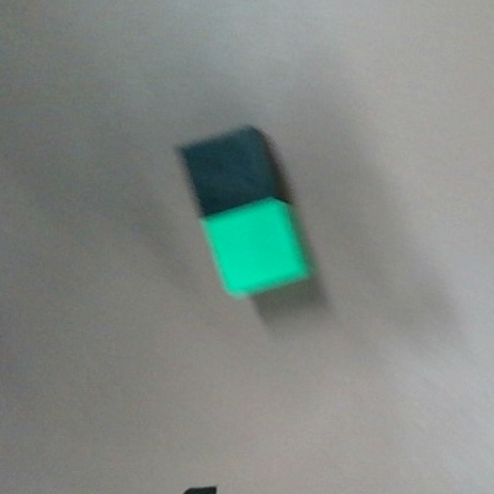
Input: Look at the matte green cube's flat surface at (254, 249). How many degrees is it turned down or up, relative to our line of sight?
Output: 5° up
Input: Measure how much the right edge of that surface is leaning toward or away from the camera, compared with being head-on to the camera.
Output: 15° toward the camera
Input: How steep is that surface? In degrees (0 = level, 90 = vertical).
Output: 6°
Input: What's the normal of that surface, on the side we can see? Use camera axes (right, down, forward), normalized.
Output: x=-0.27, y=-0.09, z=-0.96
